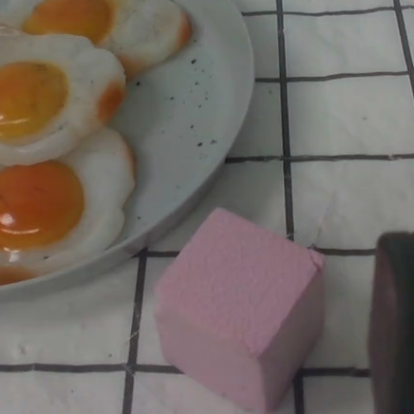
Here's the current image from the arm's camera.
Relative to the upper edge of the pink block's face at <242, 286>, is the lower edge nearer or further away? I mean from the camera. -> nearer
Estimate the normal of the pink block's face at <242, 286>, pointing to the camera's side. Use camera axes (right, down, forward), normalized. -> [-0.14, -0.60, -0.78]
